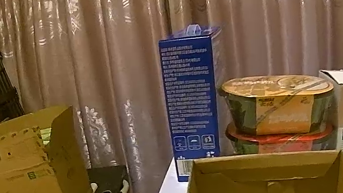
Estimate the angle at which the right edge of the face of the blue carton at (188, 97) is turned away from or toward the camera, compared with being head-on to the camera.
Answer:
toward the camera by 10°
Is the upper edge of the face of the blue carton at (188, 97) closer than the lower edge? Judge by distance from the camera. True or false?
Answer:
true
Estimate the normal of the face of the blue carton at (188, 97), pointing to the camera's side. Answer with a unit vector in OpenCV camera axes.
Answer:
(-0.22, 0.28, -0.94)
